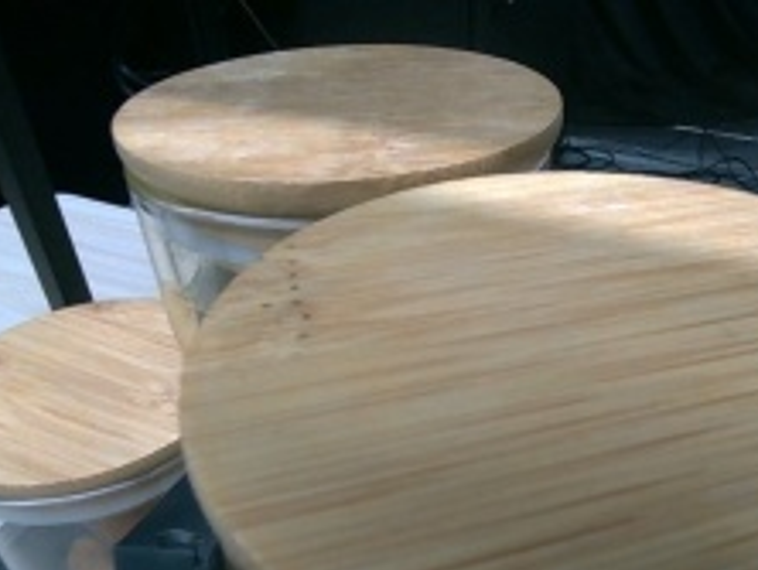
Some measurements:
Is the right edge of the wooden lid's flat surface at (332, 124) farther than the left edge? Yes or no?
no
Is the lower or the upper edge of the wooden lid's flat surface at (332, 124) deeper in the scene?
the upper edge
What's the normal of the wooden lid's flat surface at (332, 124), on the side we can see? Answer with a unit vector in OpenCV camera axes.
(-0.08, -0.85, -0.51)
